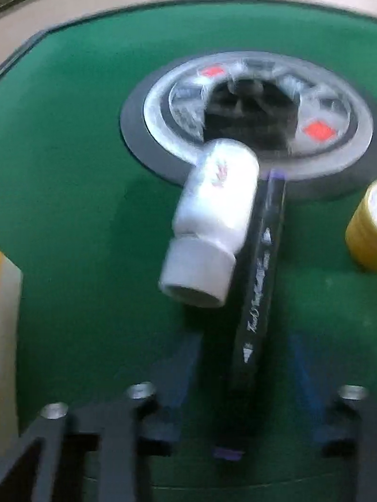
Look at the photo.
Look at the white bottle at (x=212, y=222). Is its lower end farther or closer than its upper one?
closer
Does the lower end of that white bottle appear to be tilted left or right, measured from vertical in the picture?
left
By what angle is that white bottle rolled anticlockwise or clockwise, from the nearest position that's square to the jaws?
12 degrees clockwise
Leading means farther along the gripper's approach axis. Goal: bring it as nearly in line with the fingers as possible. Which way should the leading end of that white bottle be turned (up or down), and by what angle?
turn it 55 degrees down
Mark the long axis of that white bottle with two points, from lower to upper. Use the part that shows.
(x=193, y=305) and (x=234, y=140)
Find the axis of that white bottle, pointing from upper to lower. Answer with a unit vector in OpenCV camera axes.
(-0.24, 0.92, -0.32)
